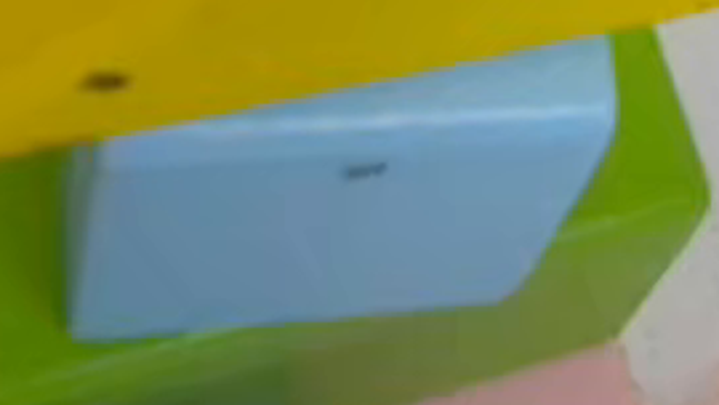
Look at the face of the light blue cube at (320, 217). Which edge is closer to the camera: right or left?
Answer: The left edge.
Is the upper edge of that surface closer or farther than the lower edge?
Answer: Closer.
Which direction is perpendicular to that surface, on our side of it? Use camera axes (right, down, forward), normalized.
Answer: (0.14, 0.92, -0.38)
